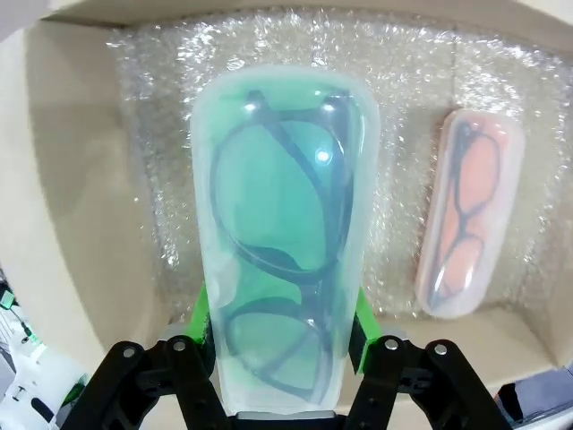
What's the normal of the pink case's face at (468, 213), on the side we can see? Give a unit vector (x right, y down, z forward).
x=-0.02, y=0.35, z=-0.94

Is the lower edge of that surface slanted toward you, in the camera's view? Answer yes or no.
No

